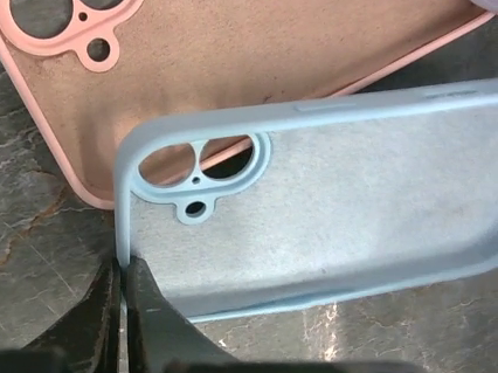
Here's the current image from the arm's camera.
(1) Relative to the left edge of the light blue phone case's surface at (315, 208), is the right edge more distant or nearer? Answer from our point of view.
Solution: more distant
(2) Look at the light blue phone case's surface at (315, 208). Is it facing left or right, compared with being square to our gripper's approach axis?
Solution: right
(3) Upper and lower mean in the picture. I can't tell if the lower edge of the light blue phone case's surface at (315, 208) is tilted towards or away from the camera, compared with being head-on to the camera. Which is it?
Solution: away from the camera
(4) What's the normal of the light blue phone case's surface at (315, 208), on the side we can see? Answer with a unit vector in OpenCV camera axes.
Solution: (0.39, 0.48, -0.79)
